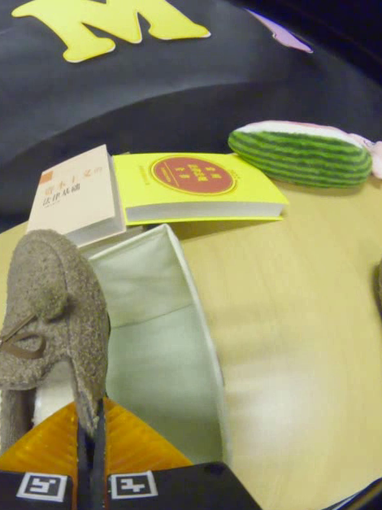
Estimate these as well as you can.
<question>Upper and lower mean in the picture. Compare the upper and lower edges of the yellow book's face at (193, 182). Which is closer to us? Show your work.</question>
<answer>Normal (right, down, forward): [0.17, -0.66, -0.73]
Result: the lower edge</answer>
